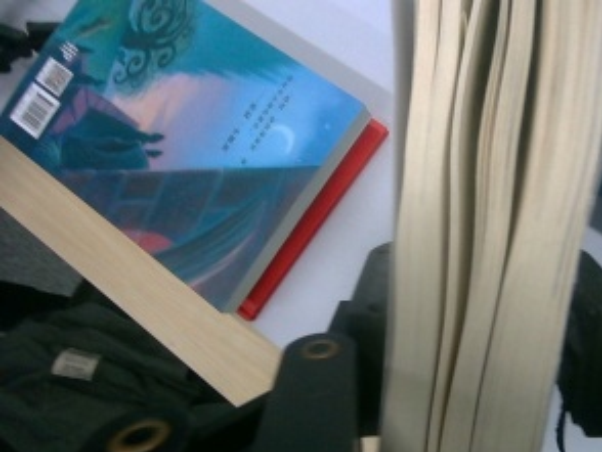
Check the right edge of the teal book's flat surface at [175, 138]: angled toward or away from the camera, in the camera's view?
Toward
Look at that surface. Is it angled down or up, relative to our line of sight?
Up
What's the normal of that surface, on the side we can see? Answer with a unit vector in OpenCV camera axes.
x=-0.42, y=-0.13, z=-0.90
